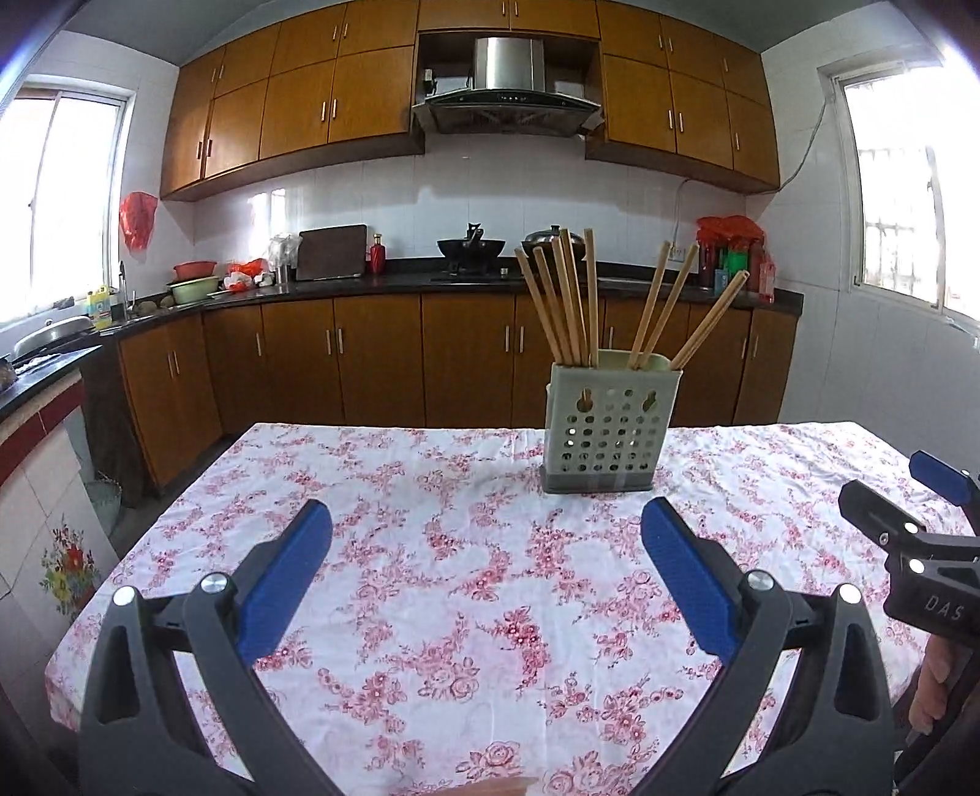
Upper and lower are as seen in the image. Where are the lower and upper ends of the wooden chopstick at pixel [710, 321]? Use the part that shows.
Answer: [673, 371] and [744, 269]
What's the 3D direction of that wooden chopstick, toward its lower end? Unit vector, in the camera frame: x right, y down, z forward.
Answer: x=-0.36, y=0.70, z=0.62
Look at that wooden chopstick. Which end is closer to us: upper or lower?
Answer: upper
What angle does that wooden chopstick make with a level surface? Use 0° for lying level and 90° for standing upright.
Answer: 62°
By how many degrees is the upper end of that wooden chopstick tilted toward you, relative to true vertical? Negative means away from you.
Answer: 5
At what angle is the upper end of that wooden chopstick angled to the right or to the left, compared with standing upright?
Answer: right by 28°
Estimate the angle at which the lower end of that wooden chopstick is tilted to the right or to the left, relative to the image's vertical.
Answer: left by 35°
